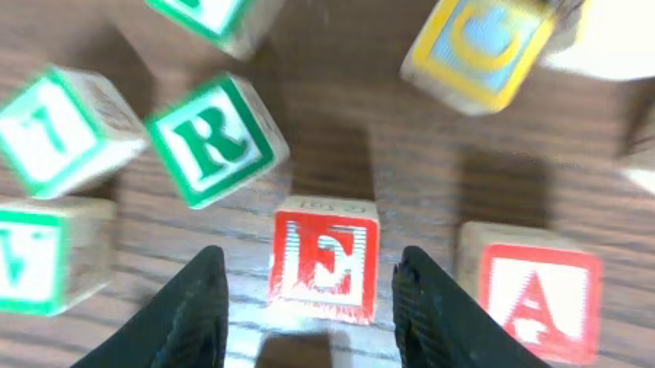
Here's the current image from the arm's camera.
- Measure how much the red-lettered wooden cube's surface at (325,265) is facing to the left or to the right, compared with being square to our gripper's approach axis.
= 6° to the left
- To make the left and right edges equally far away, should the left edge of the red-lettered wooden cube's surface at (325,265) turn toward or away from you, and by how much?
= Turn it 3° toward me
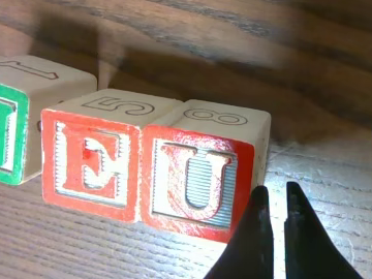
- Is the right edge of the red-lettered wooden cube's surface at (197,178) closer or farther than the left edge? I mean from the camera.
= Closer
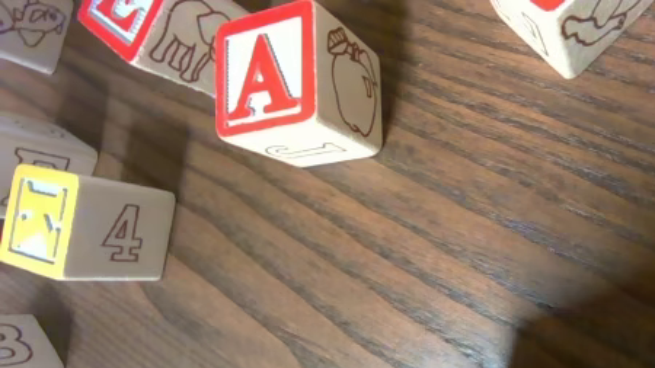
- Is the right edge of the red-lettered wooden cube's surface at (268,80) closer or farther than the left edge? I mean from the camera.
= Closer
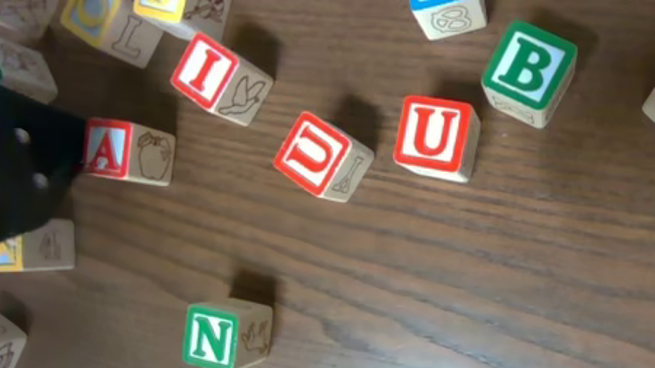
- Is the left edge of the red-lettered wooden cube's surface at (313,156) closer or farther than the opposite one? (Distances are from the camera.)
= Farther
